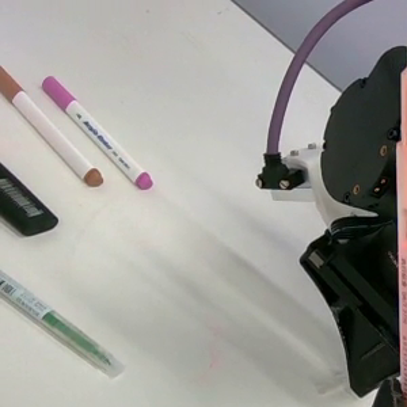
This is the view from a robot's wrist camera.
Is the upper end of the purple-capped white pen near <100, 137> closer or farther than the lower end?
Farther
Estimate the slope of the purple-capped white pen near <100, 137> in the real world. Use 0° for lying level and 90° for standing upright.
1 degree
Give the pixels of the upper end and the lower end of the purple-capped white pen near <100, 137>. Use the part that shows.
<44, 79> and <149, 188>
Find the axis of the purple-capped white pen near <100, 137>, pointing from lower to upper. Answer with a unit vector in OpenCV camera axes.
[-0.58, -0.63, 0.51]
